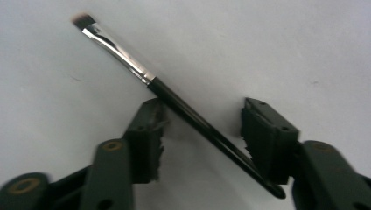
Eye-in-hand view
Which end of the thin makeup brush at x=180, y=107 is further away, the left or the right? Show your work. Ends: left x=75, y=16; right x=284, y=197
Axis, right to left (right, down, forward): x=-0.75, y=-0.65, z=-0.12
Result: the right end
